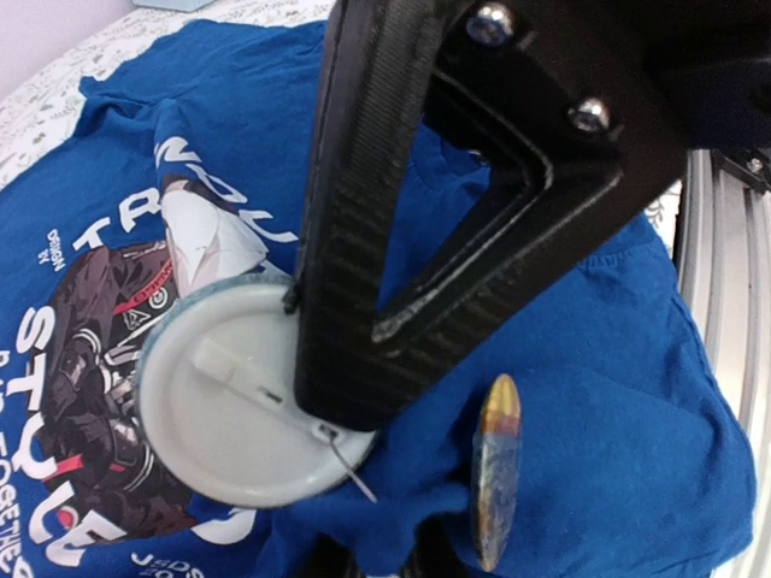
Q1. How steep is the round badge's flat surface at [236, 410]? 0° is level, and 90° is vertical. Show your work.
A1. Normal (right, down, forward): (0.35, 0.13, -0.93)
Up: (-0.02, -0.53, -0.85)
Result: 45 deg.

